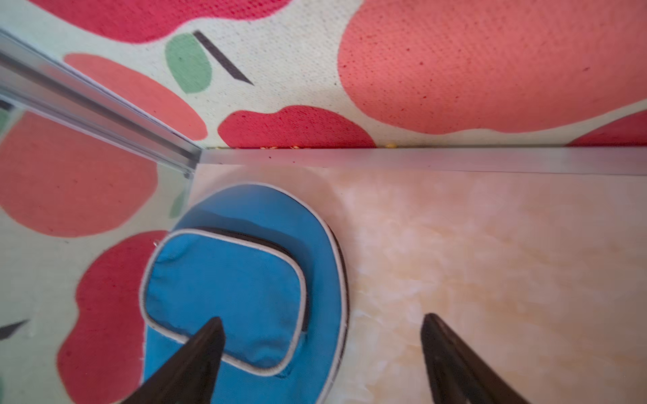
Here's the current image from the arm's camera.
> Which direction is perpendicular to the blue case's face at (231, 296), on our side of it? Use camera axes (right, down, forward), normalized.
x=-0.24, y=-0.24, z=-0.94
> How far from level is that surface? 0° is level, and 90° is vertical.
4°.
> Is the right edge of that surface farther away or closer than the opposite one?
Closer.
